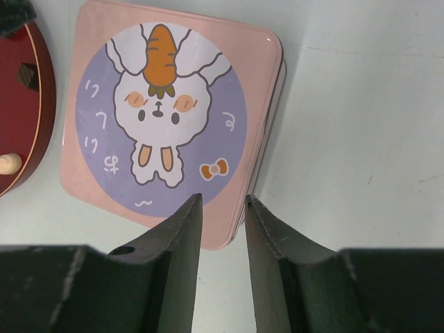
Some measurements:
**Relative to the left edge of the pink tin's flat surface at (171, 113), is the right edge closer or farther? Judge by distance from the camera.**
closer

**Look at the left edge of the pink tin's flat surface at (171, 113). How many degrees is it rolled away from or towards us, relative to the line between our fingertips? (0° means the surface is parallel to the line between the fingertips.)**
17 degrees away

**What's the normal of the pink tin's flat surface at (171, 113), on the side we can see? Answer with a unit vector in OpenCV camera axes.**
(-0.31, 0.12, -0.94)

